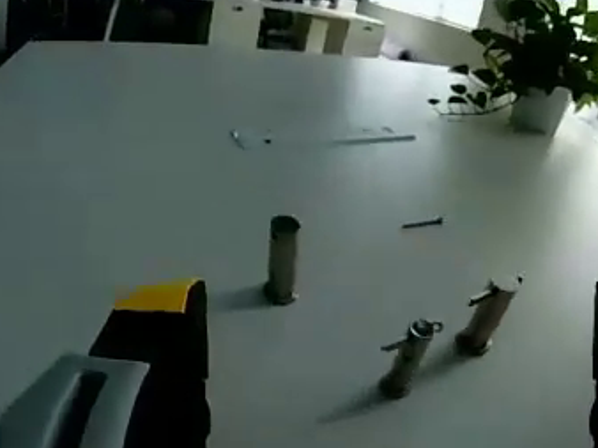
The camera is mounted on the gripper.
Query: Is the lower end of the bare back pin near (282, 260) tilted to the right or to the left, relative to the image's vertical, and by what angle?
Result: 5° left.
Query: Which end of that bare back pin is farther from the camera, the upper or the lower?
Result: Lower.
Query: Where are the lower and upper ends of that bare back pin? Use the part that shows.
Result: (279, 305) and (287, 214)
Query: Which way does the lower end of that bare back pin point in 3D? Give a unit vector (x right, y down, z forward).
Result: (-0.12, 0.82, 0.56)
